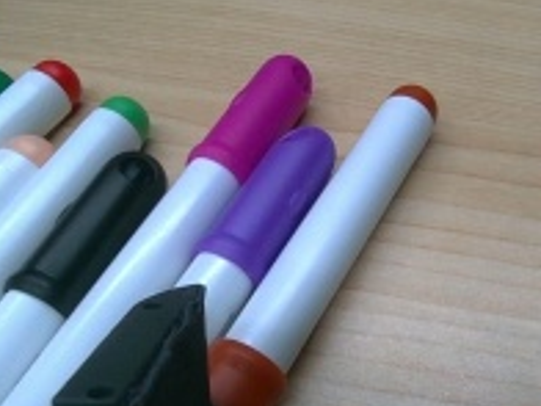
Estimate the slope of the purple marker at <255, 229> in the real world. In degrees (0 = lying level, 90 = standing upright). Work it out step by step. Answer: Ends: upper <321, 130>; lower <189, 329>
Axis, lower to upper (right, down, forward): [0.48, -0.71, 0.51]
Up: [-0.13, -0.66, -0.74]
Result: 2 degrees
